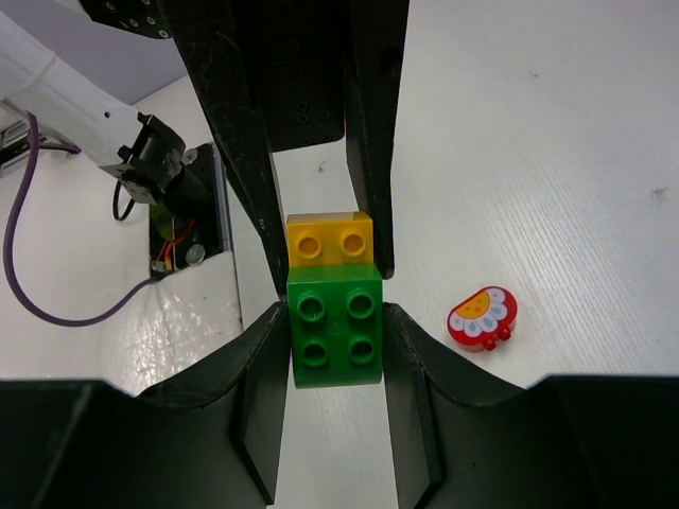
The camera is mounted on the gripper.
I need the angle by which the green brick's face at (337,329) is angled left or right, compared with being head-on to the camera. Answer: right by 1 deg
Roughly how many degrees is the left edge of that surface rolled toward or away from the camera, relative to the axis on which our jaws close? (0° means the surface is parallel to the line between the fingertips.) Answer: toward the camera by 2 deg
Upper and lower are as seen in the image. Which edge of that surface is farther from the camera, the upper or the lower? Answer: the lower edge
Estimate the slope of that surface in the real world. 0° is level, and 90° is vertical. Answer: 44 deg
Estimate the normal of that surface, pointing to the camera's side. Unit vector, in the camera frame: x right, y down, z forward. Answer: x=0.02, y=0.23, z=-0.97
